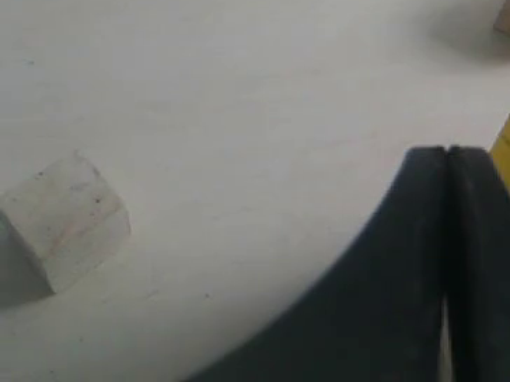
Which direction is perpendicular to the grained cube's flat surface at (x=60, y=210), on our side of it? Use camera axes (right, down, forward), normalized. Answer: (0.04, -0.45, -0.89)
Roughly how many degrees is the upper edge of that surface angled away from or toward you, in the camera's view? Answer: away by 27 degrees
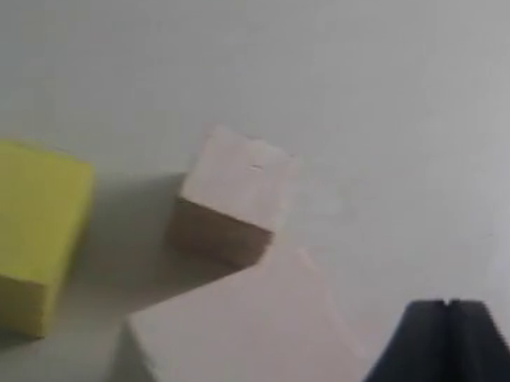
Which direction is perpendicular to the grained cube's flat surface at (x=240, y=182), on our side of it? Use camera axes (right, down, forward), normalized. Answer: (0.29, -0.55, -0.78)
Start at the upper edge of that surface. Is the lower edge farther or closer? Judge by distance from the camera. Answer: closer
